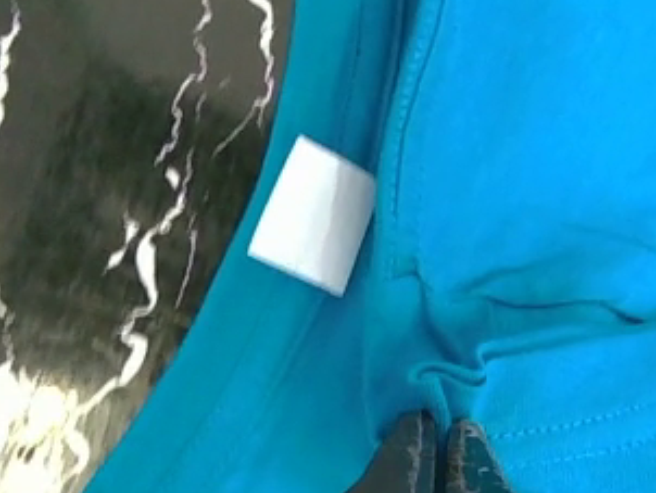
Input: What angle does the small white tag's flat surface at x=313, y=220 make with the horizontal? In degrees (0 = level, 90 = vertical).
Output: 2 degrees
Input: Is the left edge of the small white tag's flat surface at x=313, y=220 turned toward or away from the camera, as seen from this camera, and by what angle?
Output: 6 degrees toward
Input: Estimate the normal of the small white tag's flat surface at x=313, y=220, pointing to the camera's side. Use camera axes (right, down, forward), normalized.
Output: [0.13, 0.00, -0.99]
